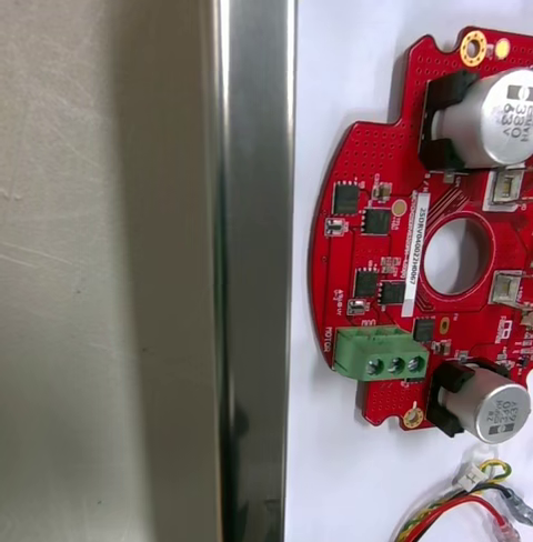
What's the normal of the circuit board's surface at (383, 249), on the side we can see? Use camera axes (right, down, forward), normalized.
[0.26, 0.13, -0.96]

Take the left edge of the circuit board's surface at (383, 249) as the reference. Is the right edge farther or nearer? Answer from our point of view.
farther

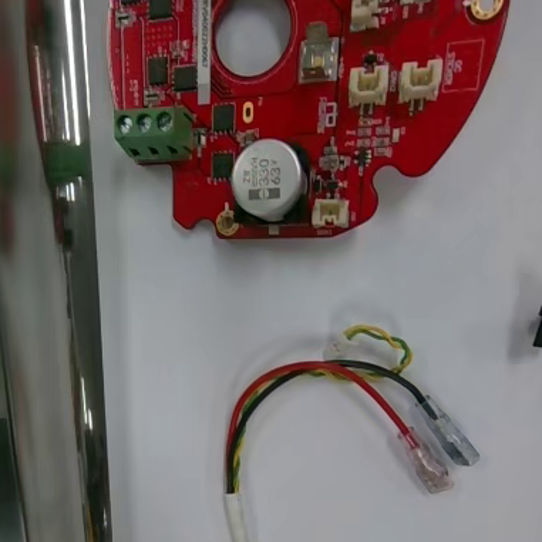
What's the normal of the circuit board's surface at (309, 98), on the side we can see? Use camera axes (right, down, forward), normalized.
[-0.16, -0.01, -0.99]

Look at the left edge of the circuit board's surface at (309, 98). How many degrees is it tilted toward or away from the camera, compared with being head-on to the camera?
7° away from the camera

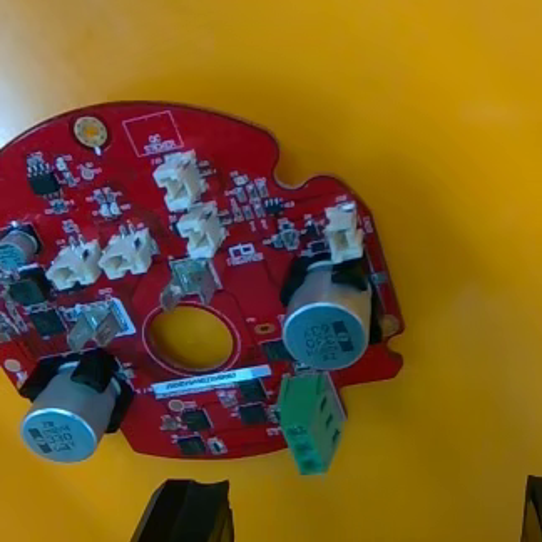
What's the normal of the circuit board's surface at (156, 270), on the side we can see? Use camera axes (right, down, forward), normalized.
[-0.17, 0.56, -0.81]

